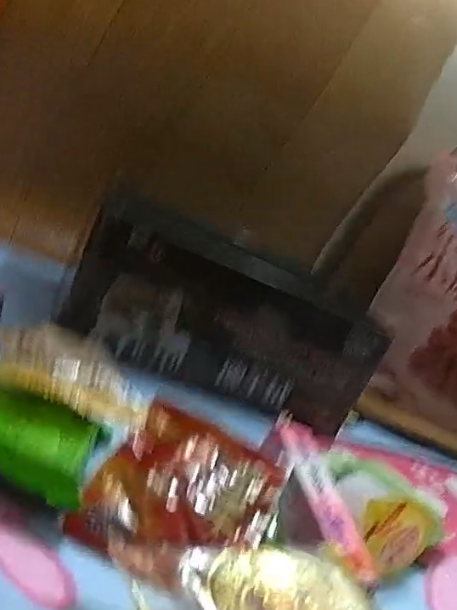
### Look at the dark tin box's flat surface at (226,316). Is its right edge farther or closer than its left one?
farther

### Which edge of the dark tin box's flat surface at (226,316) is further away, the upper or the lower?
the lower edge

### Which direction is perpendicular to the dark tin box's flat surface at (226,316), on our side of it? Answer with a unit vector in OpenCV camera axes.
x=0.20, y=0.30, z=-0.93

